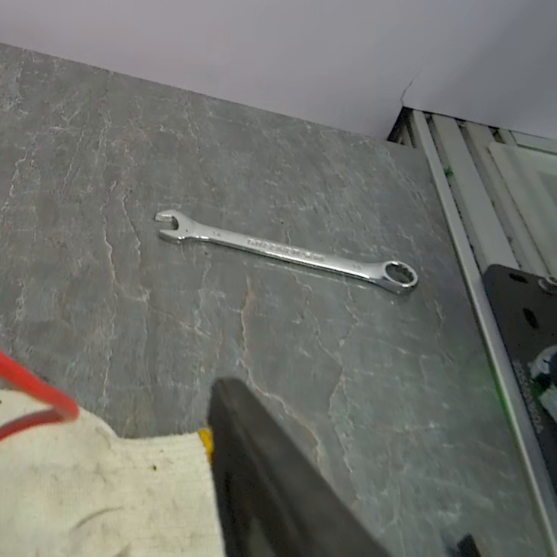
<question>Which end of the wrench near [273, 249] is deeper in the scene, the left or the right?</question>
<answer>right</answer>
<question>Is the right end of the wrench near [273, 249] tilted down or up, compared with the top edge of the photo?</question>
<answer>down</answer>
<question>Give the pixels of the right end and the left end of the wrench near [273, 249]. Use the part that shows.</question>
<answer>[417, 284] and [154, 221]</answer>
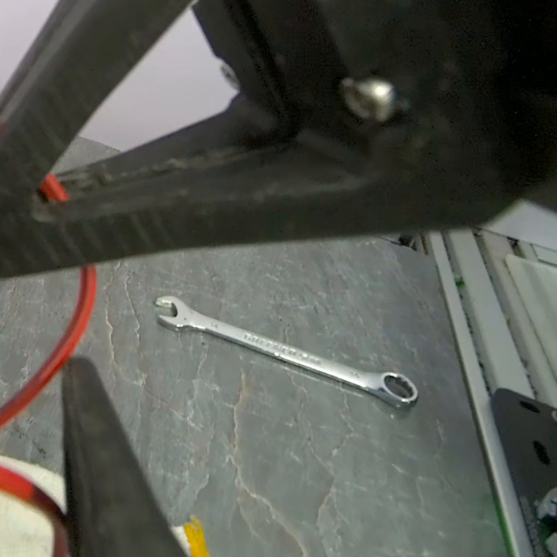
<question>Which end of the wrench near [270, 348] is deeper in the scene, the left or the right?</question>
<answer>right</answer>
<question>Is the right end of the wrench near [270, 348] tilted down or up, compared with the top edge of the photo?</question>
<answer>down</answer>
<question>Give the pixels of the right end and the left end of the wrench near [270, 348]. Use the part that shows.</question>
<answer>[417, 399] and [154, 306]</answer>
